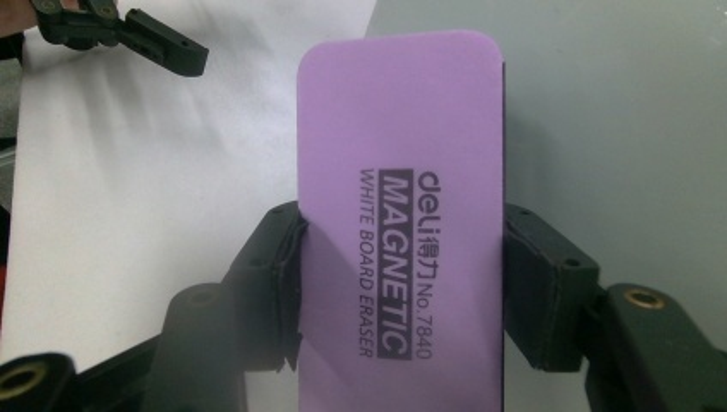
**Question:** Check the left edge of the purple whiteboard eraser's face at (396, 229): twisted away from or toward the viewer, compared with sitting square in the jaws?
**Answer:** away

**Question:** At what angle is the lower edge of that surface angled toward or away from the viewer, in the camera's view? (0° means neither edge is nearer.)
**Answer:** 3 deg away

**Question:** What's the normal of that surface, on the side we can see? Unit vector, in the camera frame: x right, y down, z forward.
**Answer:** x=-0.18, y=0.00, z=-0.98

